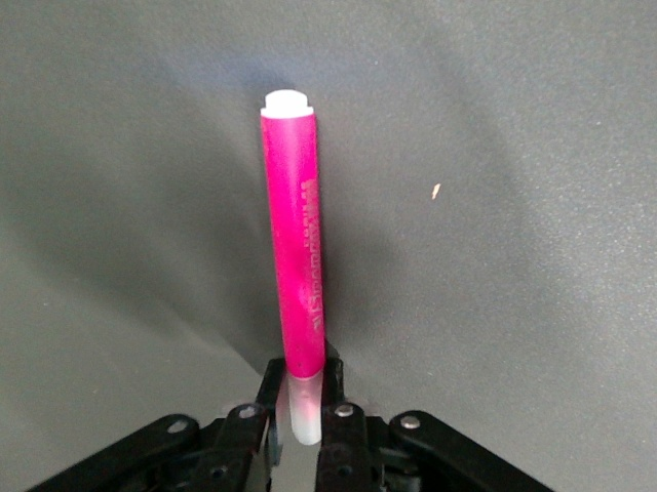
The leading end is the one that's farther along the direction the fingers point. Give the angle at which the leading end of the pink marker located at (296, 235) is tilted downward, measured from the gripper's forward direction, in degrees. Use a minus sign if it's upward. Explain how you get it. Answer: Ends: lower (307, 377); upper (285, 90)
Axis, upper to lower (right, down, forward): (0.04, 0.91, 0.42)
Fingers: (0.01, -0.08, 1.00)
Result: 70
